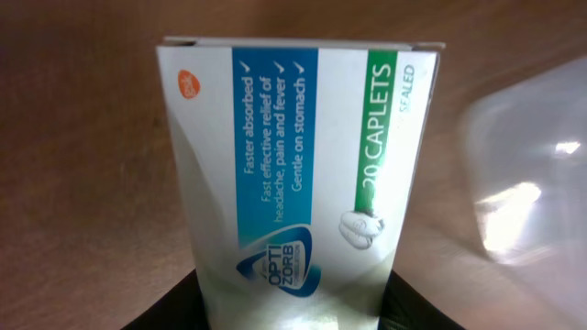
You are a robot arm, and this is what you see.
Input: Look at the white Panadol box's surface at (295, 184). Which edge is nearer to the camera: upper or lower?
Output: Upper
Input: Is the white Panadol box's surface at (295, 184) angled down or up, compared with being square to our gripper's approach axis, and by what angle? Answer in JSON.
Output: {"direction": "up", "degrees": 8}
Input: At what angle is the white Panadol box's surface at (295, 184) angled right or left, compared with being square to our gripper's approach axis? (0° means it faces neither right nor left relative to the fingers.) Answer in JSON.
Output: {"direction": "right", "degrees": 1}
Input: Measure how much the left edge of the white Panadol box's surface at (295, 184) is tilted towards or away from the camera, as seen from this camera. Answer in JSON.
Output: {"direction": "towards", "degrees": 1}
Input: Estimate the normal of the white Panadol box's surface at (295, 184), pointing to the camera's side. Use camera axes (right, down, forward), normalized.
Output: (0.01, 0.31, -0.95)
